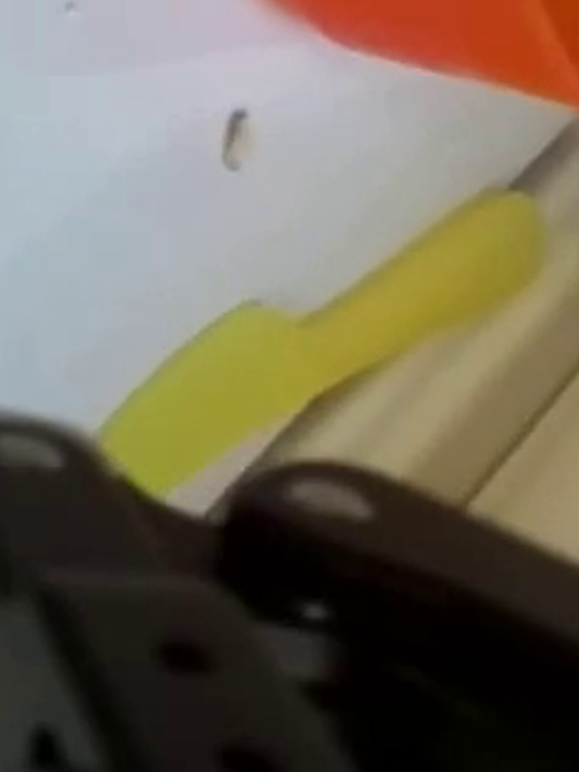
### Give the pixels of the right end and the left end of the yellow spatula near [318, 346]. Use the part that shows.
[554, 226] and [105, 455]

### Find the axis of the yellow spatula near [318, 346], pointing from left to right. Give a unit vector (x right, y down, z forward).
x=0.49, y=-0.30, z=0.82

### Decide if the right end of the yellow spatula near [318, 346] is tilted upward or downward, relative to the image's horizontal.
Up.

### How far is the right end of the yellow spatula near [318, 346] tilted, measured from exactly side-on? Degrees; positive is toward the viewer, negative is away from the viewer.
-58

